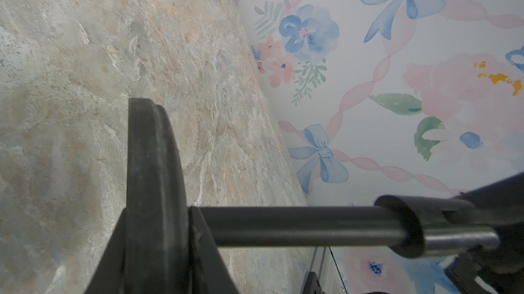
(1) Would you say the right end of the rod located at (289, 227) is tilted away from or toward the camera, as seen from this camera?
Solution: away
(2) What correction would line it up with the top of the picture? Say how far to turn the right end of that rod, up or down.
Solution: 0°
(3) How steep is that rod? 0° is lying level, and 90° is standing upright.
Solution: 47°
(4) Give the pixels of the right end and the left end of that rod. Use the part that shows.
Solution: (405, 226) and (200, 227)
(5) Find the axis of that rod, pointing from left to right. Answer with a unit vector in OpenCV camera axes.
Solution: x=0.92, y=-0.04, z=0.38
